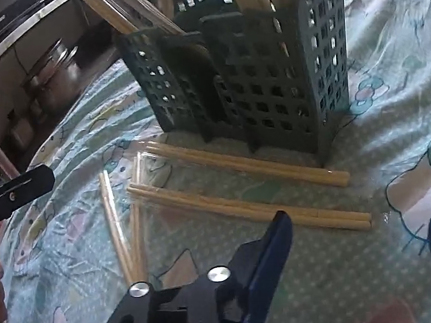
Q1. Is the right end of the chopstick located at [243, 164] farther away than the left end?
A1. no

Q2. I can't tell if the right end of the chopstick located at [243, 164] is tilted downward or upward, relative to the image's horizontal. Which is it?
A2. down

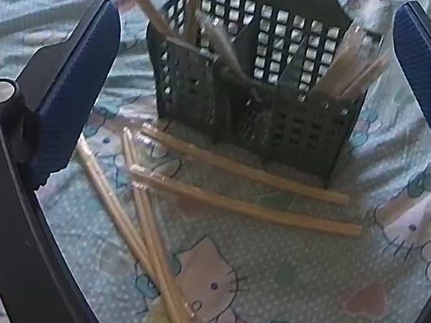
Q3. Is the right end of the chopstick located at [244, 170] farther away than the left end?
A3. no

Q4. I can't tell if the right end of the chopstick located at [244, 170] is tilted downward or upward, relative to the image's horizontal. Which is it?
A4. down

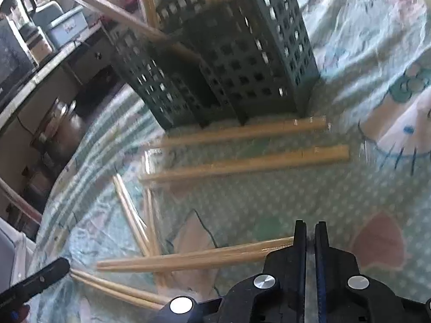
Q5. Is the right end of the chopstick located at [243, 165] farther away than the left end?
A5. no

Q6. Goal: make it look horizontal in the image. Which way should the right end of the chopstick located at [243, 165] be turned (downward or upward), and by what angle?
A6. turn it 8° down

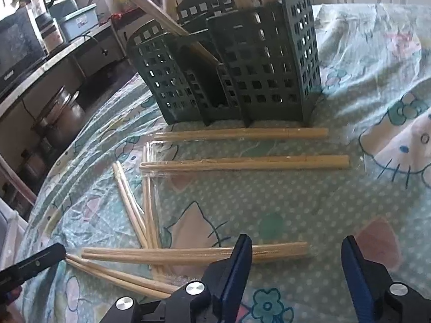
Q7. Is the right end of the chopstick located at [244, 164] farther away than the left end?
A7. no

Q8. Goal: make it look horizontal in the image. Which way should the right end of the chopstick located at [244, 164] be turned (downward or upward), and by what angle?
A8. turn it 2° down

